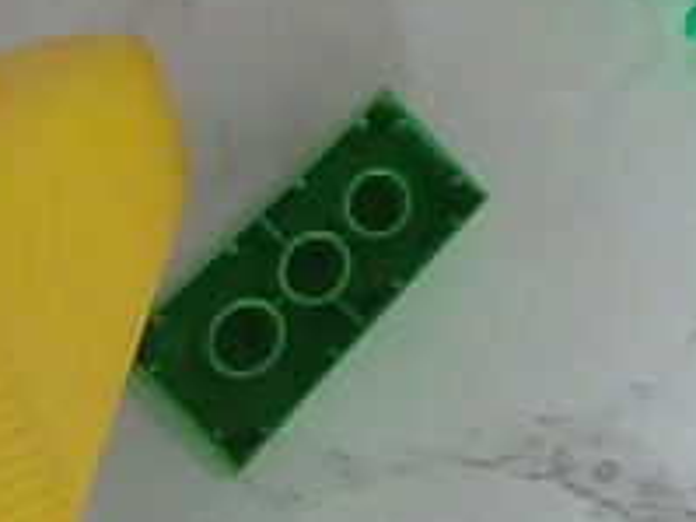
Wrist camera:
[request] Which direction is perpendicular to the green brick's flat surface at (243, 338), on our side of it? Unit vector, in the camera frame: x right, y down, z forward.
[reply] (0.28, -0.17, -0.95)
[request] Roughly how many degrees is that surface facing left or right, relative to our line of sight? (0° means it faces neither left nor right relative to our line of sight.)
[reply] right by 13 degrees
